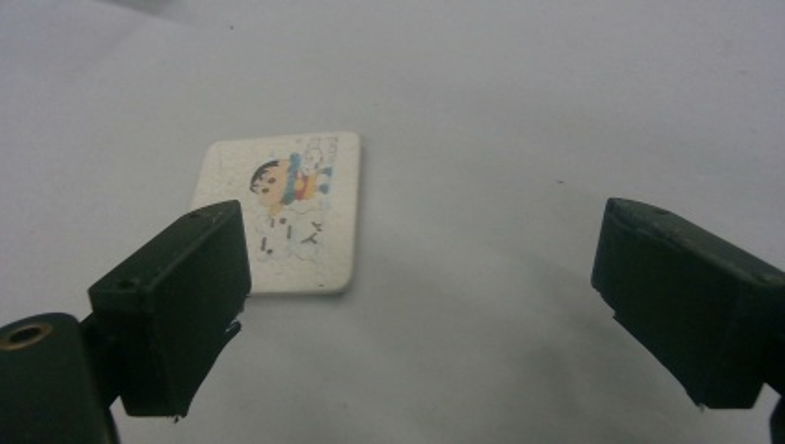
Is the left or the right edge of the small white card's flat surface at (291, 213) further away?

Left

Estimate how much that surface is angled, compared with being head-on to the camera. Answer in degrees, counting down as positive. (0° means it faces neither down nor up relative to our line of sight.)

-29

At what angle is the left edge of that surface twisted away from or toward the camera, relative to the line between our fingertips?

Away by 8°

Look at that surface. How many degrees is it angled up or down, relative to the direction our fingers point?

Up by 44°

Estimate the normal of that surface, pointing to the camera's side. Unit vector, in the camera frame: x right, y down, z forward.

x=-0.14, y=-0.43, z=-0.89

